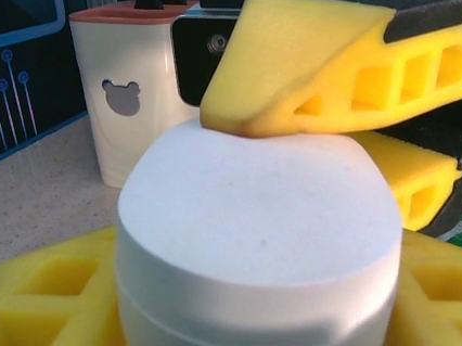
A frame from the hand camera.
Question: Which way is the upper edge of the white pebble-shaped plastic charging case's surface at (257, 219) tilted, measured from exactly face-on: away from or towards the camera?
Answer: away

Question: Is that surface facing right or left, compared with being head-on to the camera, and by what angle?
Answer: right by 6 deg

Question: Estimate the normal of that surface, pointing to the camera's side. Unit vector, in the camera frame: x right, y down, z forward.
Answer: x=0.04, y=-0.81, z=-0.59

